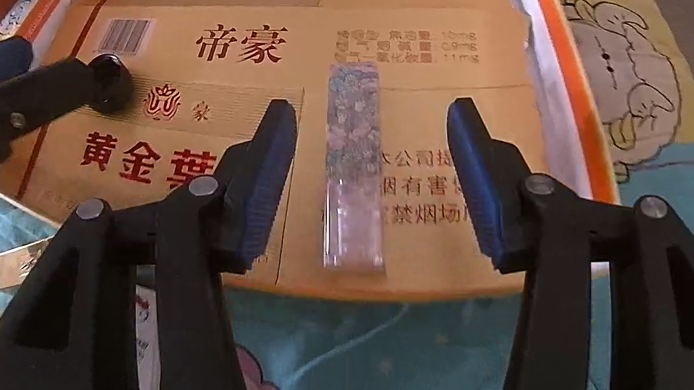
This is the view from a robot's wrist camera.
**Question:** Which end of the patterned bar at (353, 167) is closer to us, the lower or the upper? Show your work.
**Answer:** Ends: upper (353, 62); lower (353, 271)
Axis, lower to upper (right, down, forward): x=0.01, y=-0.97, z=0.25
Result: the lower end

